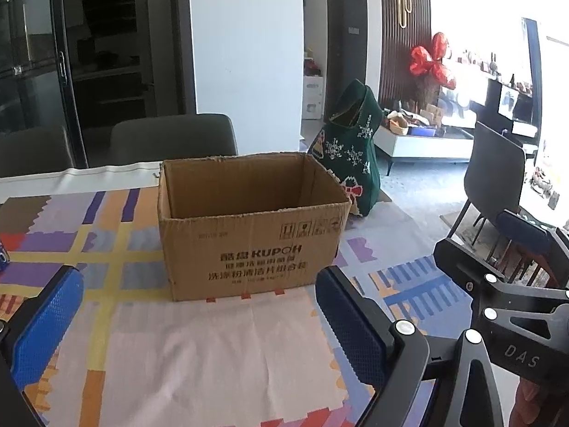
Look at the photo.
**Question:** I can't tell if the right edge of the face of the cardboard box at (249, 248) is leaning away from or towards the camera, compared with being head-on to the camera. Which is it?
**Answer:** Away.

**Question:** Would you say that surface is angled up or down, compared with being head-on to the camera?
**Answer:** Down.

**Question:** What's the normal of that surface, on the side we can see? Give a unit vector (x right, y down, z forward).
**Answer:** x=0.30, y=0.60, z=-0.74

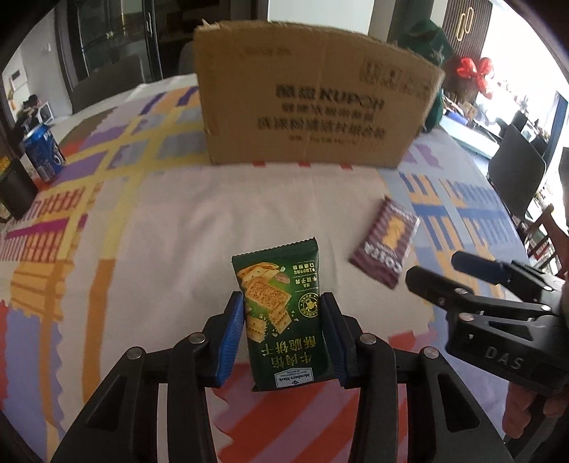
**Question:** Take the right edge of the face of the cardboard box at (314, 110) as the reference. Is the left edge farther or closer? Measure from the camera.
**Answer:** Closer.

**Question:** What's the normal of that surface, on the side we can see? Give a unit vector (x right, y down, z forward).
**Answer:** x=0.09, y=0.85, z=-0.51

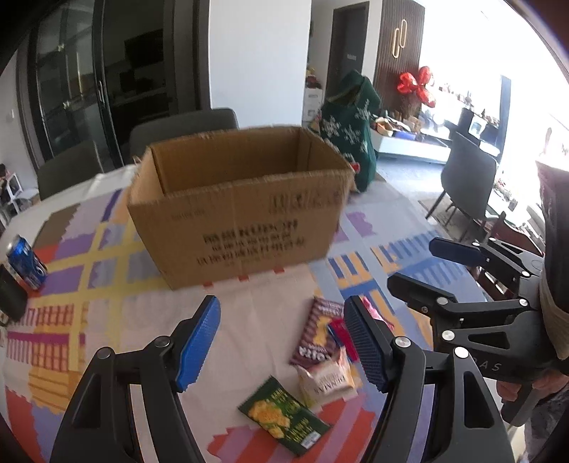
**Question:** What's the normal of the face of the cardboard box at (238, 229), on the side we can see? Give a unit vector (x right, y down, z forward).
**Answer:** x=0.30, y=0.70, z=-0.64

